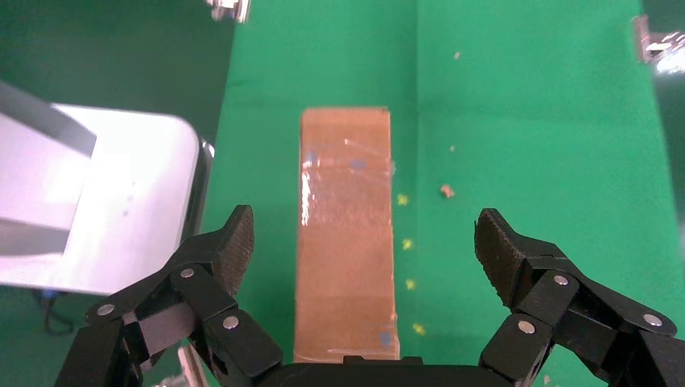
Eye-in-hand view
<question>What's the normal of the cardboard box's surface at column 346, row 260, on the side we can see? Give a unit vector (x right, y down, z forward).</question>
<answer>(-0.03, -0.29, -0.96)</answer>
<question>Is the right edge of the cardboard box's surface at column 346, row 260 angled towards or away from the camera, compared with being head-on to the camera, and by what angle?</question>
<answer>1 degree towards</answer>
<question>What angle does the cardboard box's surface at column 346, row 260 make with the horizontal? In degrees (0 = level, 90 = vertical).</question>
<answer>3 degrees</answer>
